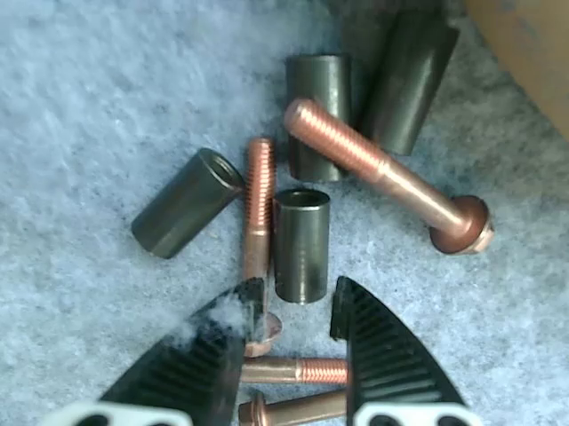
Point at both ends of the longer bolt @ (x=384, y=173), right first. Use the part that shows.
(x=487, y=245) and (x=288, y=106)

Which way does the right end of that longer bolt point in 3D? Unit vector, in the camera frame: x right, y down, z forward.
x=0.80, y=0.45, z=0.39

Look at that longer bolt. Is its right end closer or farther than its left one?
Farther

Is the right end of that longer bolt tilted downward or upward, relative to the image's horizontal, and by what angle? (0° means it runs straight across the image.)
Down by 35°

